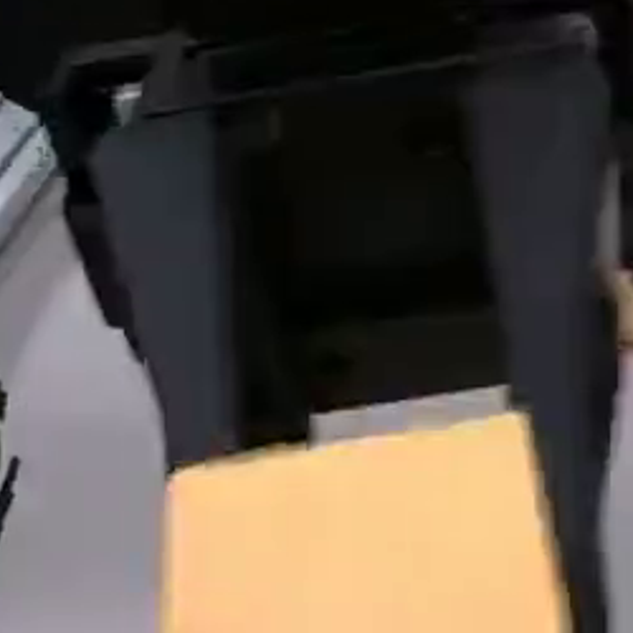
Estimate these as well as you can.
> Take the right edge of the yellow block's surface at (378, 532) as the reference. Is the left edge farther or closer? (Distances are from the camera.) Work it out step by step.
Normal (right, down, forward): (-0.19, -0.52, -0.83)
Result: Farther.
